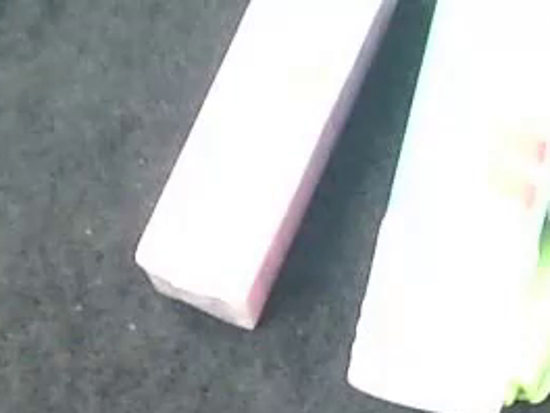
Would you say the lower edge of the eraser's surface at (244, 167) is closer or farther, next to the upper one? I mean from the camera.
closer
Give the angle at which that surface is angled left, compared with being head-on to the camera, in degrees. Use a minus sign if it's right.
10
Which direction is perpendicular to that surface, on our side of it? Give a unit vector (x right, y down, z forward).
[-0.13, -0.34, -0.93]
